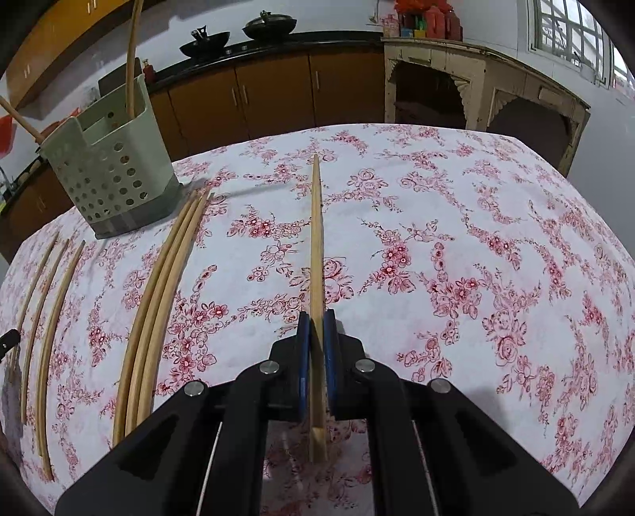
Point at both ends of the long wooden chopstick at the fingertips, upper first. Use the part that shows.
(x=316, y=154) and (x=317, y=462)
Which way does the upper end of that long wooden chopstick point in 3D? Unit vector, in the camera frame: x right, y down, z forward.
[0.00, -0.76, 0.65]
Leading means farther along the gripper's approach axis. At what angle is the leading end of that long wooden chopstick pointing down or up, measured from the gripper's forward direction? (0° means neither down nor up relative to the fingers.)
35 degrees up
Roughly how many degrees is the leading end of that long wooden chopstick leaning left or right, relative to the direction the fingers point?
0 degrees
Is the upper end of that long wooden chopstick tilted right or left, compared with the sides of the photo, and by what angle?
0 degrees
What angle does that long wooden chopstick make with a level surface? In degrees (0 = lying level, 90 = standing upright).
0 degrees
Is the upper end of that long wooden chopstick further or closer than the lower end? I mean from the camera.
further
